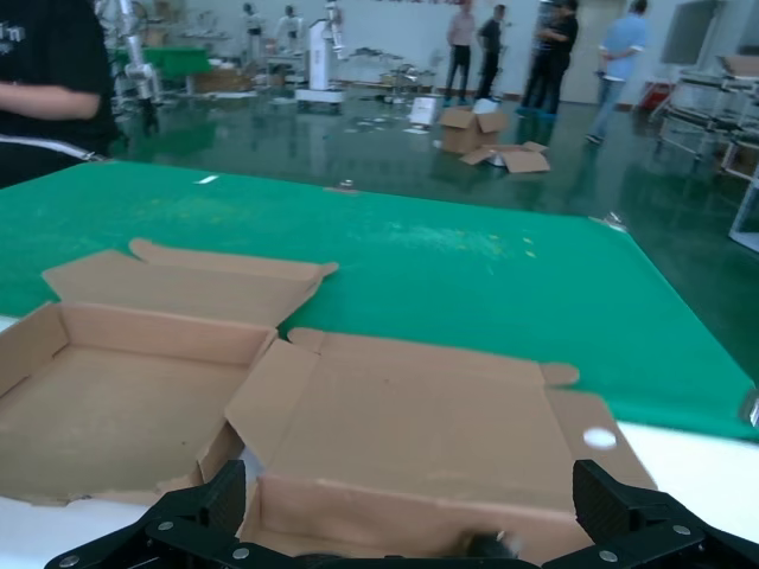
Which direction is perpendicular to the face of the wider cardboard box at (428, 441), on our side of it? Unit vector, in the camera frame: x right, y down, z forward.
(0.09, -0.93, -0.36)
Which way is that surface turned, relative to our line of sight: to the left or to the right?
Right
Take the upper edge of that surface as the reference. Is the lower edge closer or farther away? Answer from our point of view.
Closer
